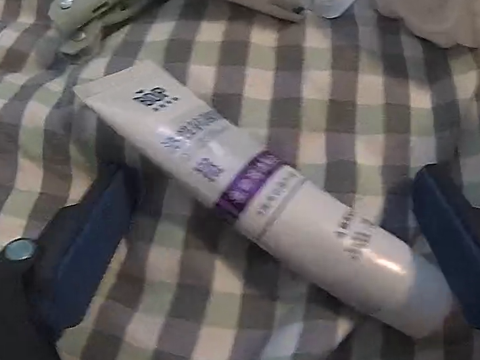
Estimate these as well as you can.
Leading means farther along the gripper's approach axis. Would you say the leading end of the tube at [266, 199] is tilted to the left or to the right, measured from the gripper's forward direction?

left

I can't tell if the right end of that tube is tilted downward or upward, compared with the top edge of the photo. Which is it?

down

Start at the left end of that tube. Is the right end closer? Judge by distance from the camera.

yes

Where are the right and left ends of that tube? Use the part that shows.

[447, 318] and [98, 60]

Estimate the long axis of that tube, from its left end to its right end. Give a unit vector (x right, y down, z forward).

x=0.76, y=0.59, z=-0.25

